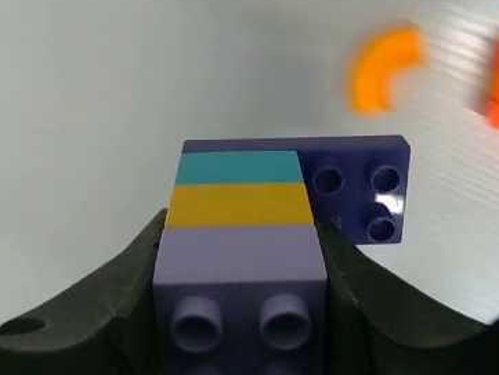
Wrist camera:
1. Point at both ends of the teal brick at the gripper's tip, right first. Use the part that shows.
(301,167) and (176,169)
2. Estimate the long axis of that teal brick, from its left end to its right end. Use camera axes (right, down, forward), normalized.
[1.00, -0.02, -0.07]
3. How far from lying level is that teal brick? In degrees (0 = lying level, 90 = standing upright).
11°
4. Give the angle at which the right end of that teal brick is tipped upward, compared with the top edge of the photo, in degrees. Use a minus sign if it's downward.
1
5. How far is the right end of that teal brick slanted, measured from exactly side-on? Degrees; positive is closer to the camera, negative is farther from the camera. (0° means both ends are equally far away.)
5
